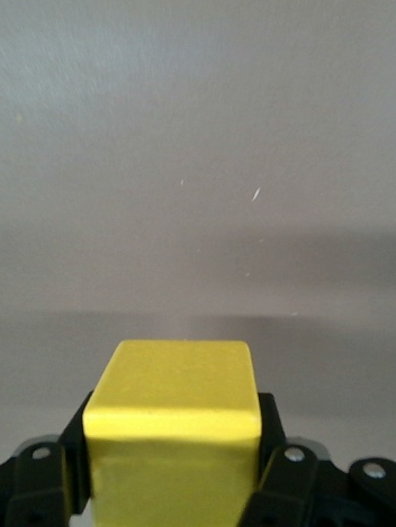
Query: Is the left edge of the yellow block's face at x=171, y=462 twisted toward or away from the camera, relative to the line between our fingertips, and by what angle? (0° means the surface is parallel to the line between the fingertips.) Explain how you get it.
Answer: Normal (right, down, forward): [-0.04, 0.21, -0.98]
Line between the fingertips: [1.00, -0.01, -0.02]
Result: 1 degree away from the camera
